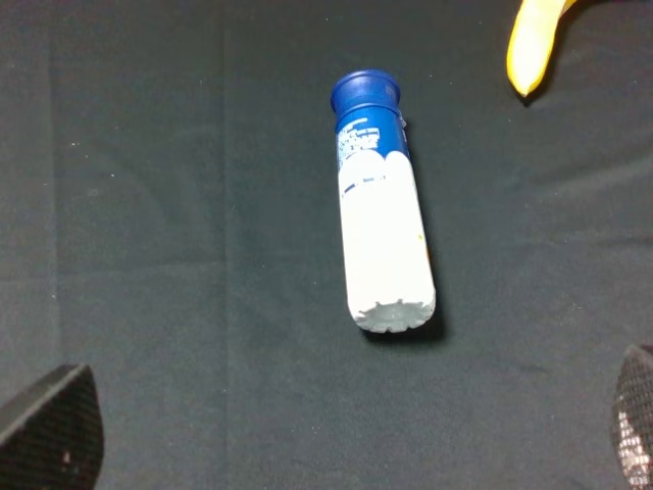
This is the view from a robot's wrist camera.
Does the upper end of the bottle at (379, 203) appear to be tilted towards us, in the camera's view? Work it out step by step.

Ends: upper (361, 70); lower (397, 332)
Axis, lower to upper (right, down, forward): (-0.08, -0.88, 0.48)
Result: no

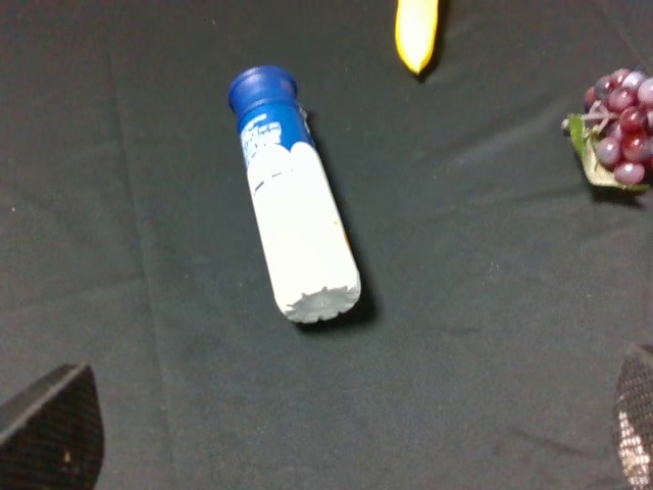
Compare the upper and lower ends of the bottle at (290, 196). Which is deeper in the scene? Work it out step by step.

Ends: lower (327, 319); upper (253, 67)
Axis, upper to lower (right, down, forward): (0.26, 0.85, -0.46)
Result: the upper end

